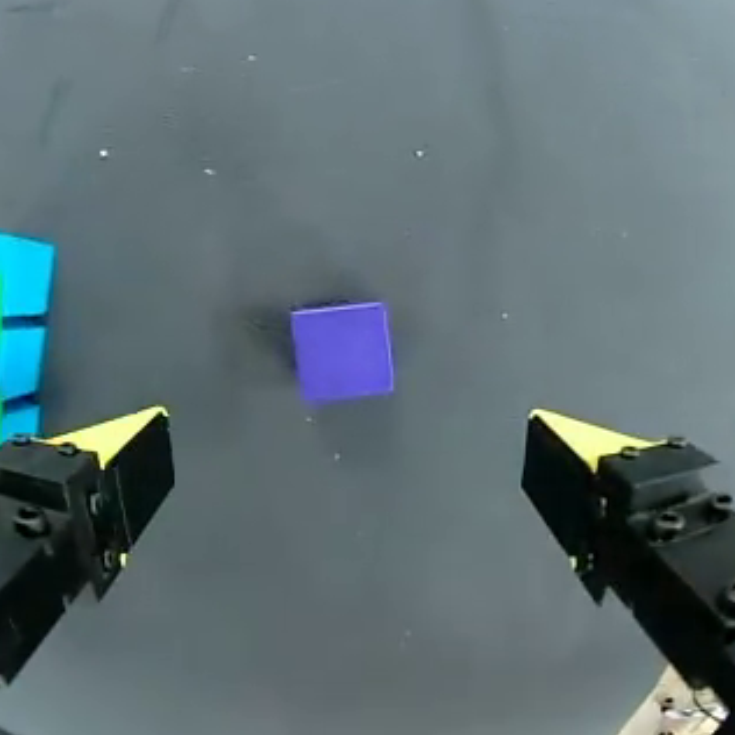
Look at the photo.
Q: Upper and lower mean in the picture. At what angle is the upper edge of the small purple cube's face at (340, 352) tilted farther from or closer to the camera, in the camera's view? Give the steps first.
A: Normal (right, down, forward): x=0.04, y=0.15, z=-0.99
Result: closer to the camera by 7 degrees
